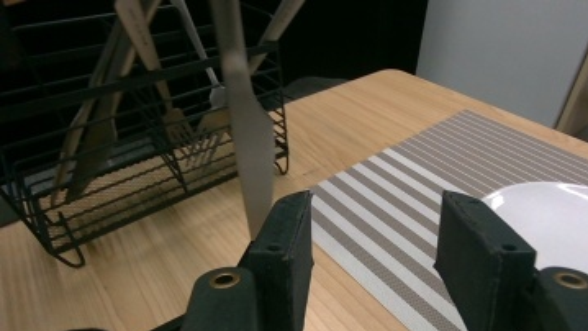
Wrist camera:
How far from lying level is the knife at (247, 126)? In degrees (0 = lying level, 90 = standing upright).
87°
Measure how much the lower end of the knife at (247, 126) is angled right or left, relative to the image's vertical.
right by 9°
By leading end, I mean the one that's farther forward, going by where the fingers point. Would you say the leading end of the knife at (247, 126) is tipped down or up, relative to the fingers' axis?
down
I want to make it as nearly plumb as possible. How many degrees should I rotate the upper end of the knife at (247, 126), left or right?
turn it left by 2°
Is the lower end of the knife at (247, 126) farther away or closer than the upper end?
farther away
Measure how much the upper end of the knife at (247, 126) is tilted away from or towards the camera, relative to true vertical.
away from the camera by 2°
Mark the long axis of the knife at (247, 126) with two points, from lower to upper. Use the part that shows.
(266, 236) and (227, 0)
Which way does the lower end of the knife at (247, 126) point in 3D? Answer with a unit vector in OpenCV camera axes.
[0.07, 0.84, 0.53]
